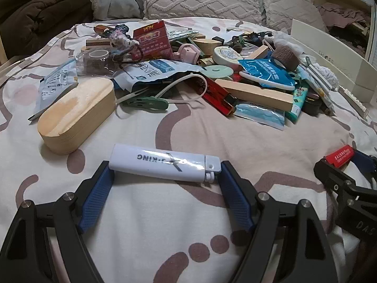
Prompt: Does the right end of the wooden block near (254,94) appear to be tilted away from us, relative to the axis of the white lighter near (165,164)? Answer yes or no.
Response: no

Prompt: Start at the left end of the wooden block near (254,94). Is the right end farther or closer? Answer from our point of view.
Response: closer

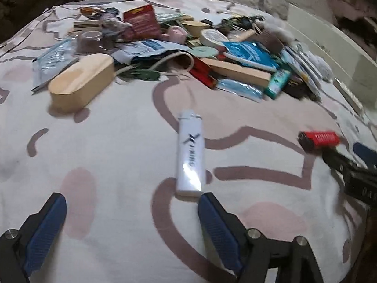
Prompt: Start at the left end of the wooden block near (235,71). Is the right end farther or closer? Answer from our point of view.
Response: closer

